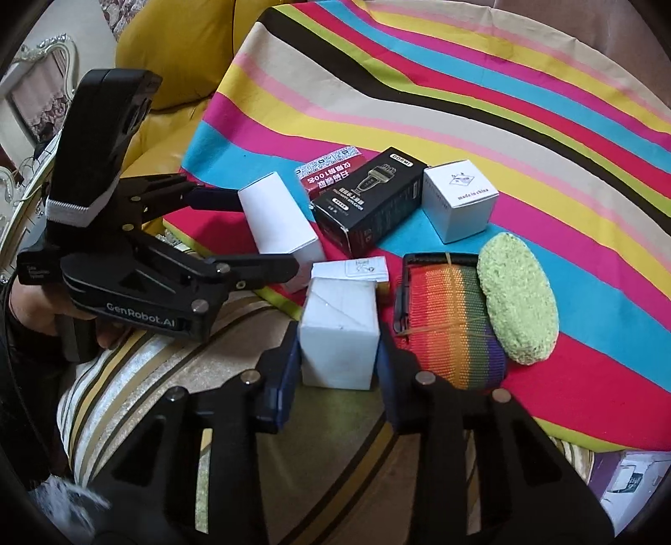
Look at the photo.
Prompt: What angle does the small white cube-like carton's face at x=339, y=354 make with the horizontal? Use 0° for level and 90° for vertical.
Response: 52 degrees

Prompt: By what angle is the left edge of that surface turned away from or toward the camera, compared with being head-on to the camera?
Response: Away by 7 degrees

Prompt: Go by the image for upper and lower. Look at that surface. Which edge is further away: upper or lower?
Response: Lower

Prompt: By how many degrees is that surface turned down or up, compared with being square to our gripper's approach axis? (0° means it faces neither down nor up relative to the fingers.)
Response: Down by 7 degrees

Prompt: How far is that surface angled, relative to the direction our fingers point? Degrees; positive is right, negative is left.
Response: -5

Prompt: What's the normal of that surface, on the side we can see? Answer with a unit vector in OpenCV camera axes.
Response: [-0.10, 0.41, -0.91]

